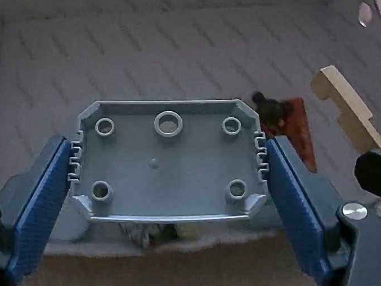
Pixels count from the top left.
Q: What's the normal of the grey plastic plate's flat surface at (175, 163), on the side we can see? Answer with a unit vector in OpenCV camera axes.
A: x=0.06, y=-0.25, z=-0.97
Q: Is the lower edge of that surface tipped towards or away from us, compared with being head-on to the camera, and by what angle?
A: 11 degrees towards.
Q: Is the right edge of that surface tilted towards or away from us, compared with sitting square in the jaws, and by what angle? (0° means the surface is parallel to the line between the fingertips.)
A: 1 degree towards.
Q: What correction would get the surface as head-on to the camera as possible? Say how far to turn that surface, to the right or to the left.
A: Turn it 1 degree left.
